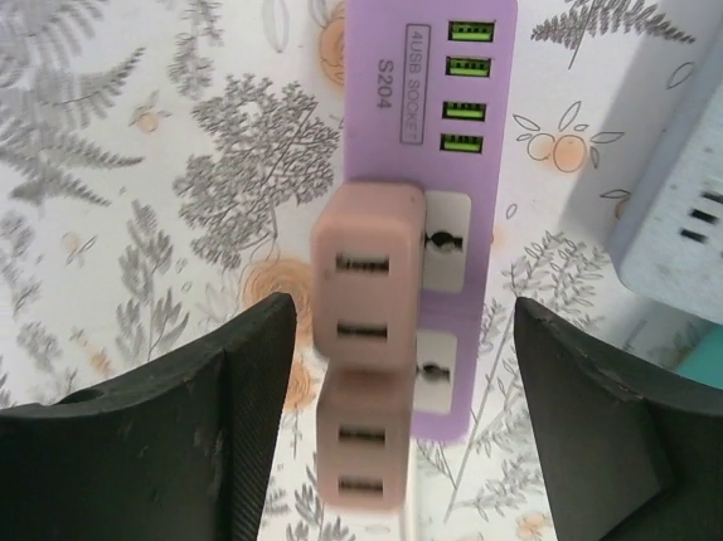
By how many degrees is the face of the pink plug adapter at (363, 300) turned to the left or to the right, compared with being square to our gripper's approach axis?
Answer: To the left by 3 degrees.
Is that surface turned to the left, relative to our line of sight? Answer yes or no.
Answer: Yes.
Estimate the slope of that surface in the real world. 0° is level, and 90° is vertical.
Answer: 6 degrees.
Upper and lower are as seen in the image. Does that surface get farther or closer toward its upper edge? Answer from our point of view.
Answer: Closer.
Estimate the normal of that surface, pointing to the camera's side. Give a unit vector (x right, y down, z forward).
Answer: (-0.14, 0.38, -0.91)
